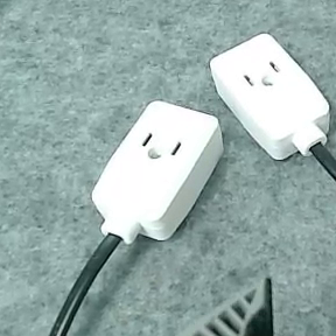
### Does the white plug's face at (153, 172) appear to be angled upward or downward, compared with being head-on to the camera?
Up.

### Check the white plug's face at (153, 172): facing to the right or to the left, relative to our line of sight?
Left.

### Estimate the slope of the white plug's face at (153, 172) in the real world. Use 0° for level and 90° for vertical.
3°.

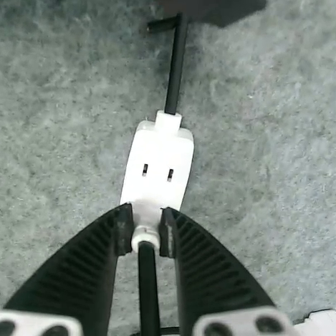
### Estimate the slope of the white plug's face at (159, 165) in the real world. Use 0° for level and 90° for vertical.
26°.

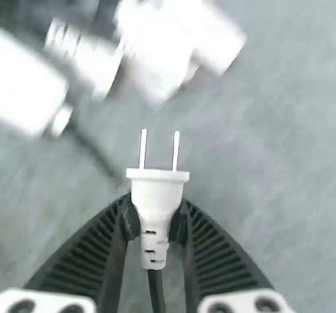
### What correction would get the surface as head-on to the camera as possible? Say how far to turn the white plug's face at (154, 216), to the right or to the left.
0°.

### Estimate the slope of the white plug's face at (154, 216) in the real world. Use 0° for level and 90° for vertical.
36°.

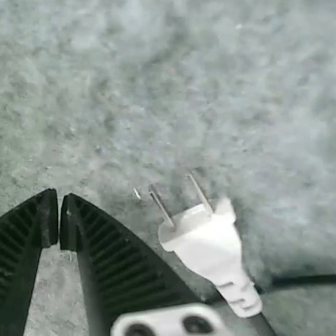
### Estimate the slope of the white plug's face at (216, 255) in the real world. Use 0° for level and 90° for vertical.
13°.

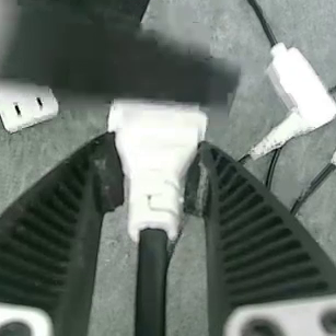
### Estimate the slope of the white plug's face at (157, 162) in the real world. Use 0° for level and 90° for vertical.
38°.

